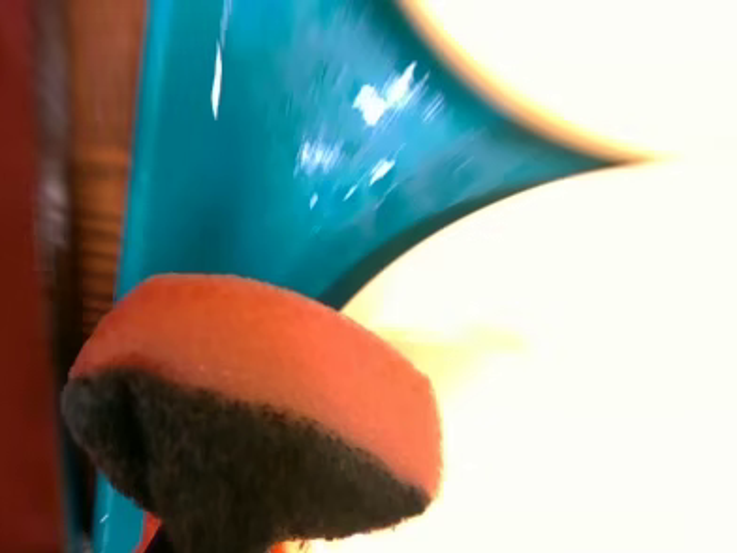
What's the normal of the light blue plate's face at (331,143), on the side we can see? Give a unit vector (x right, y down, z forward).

(0.15, 0.14, -0.98)

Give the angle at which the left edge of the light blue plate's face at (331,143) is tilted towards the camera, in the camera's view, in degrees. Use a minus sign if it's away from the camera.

5

